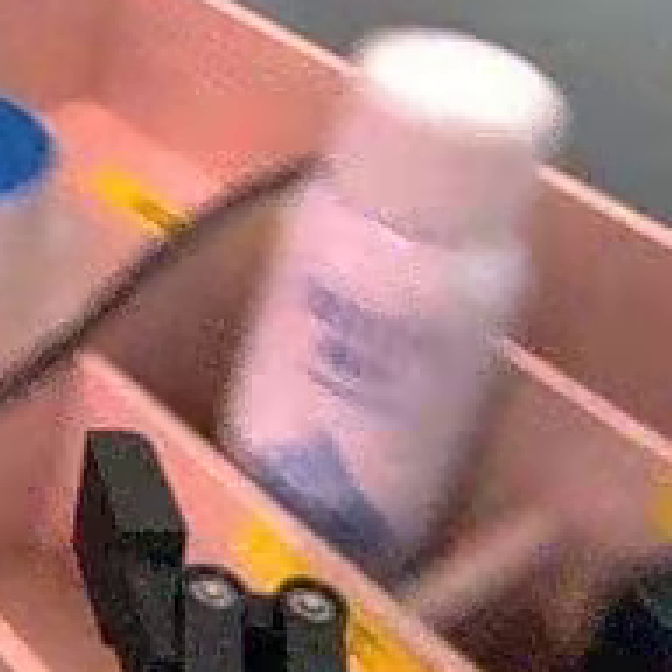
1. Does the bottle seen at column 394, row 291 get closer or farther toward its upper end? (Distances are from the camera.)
Closer
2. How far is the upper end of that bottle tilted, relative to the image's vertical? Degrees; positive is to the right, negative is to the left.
19
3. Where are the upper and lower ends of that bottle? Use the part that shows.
column 481, row 39 and column 306, row 543
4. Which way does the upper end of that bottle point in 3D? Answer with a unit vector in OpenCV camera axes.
[0.28, -0.82, -0.50]
